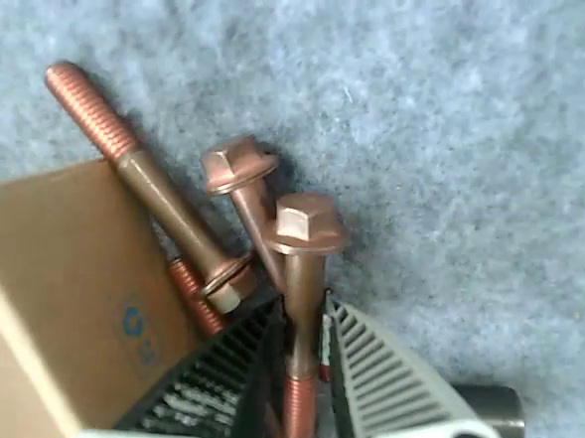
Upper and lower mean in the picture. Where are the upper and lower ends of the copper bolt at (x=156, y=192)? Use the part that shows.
(x=53, y=64) and (x=243, y=300)
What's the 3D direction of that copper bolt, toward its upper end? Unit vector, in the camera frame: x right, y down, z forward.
x=-0.61, y=-0.79, z=-0.05
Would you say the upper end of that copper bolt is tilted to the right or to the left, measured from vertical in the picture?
to the left
